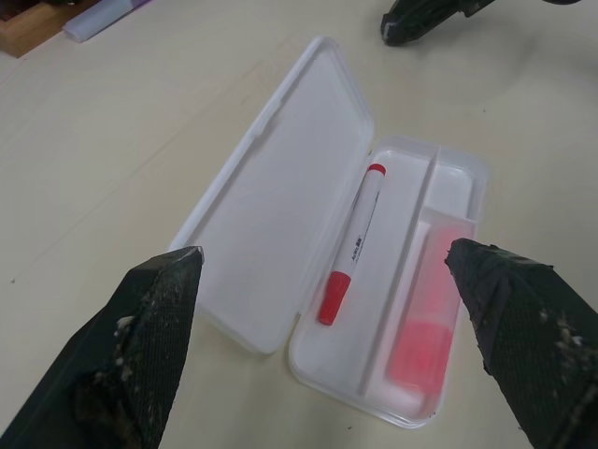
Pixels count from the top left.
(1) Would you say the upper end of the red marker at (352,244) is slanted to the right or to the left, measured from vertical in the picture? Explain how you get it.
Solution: Ends: upper (378,163); lower (325,324)
Result: to the right
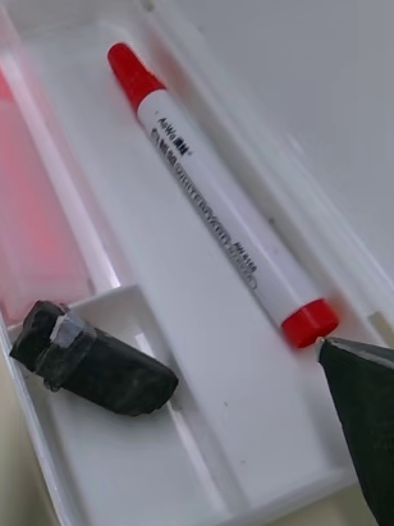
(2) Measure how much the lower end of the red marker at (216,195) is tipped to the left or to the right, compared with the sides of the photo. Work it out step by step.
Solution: Ends: lower (316,340); upper (112,46)
Result: to the right by 35 deg
